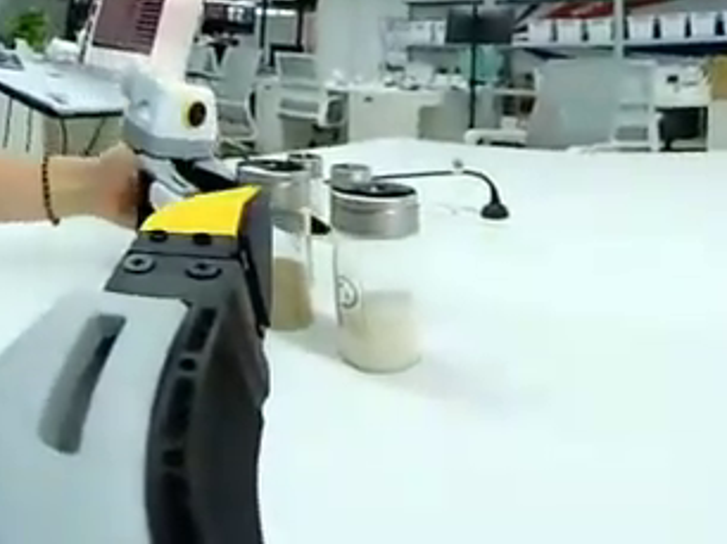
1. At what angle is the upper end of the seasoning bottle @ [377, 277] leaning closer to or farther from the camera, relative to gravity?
2° farther
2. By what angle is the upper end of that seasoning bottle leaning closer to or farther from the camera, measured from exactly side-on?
24° closer
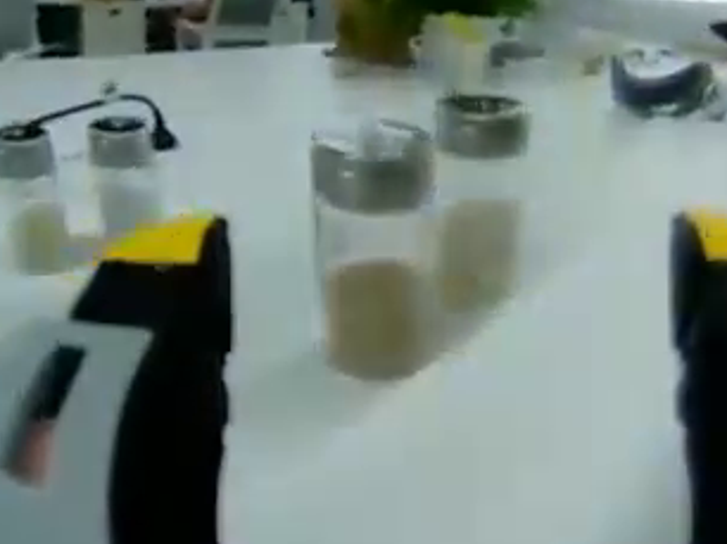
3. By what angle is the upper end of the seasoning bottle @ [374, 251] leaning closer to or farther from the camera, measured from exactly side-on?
31° closer
